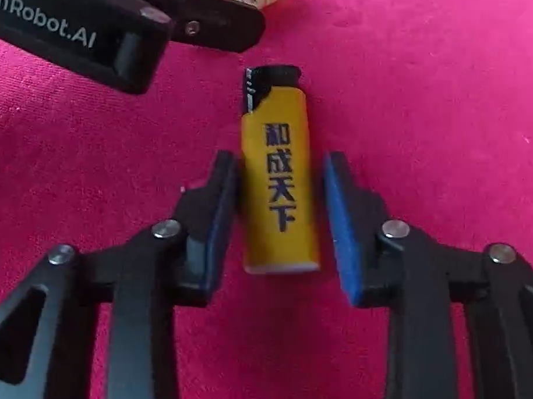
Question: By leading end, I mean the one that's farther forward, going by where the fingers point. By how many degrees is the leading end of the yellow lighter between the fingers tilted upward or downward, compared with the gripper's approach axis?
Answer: 40° upward

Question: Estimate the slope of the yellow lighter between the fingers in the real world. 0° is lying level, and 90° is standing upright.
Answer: 4°

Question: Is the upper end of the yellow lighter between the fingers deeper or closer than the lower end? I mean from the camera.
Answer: Deeper

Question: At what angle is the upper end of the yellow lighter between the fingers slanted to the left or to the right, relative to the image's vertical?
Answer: 3° to the left

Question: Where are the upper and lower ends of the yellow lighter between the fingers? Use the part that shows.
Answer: x=269, y=65 and x=282, y=273

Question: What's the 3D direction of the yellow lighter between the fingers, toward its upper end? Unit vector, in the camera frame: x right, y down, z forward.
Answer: x=-0.04, y=-0.97, z=0.24

